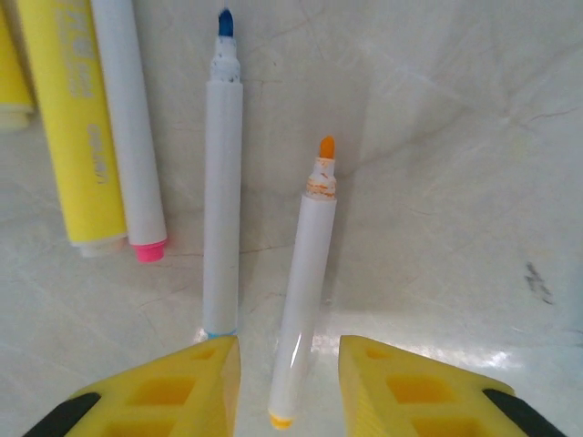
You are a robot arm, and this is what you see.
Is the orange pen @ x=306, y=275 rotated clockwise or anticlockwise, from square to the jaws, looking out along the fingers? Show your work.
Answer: Ends: upper x=330, y=136; lower x=279, y=428
Axis, lower to upper (right, down, forward): (0.15, -0.96, -0.24)
Fingers: (-0.02, -0.44, 0.90)
Result: Clockwise
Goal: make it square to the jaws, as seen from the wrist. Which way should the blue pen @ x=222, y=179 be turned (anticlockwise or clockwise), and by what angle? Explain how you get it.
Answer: Ends: upper x=227, y=8; lower x=219, y=337
Axis, lower to upper (right, down, forward): (0.06, -0.98, -0.21)
Fingers: (-0.02, -0.44, 0.90)
Result: Turn it 4 degrees anticlockwise
